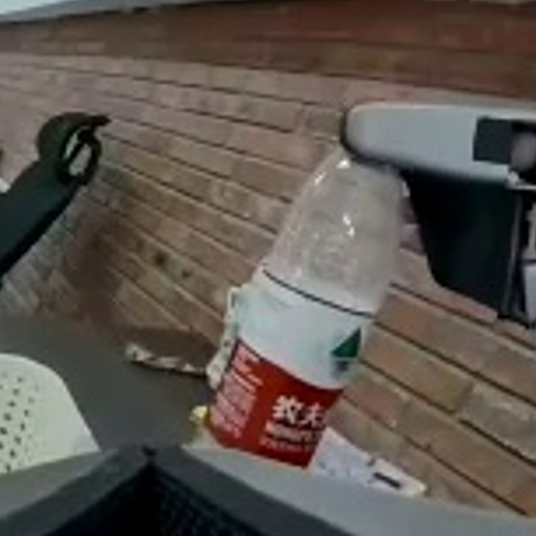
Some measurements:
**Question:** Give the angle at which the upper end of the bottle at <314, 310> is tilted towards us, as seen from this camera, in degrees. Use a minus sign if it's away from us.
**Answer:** 7

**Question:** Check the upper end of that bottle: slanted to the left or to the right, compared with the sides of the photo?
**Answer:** to the right

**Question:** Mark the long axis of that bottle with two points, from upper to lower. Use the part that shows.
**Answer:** <368, 161> and <250, 458>

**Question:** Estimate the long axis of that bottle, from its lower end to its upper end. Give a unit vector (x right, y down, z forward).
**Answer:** (0.36, -0.93, -0.07)

